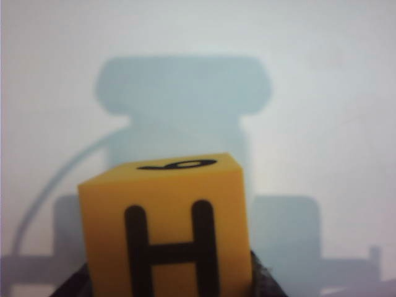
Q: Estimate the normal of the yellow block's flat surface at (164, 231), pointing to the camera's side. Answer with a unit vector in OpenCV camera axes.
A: [-0.06, 0.11, -0.99]
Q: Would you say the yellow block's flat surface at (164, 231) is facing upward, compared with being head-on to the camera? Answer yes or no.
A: no
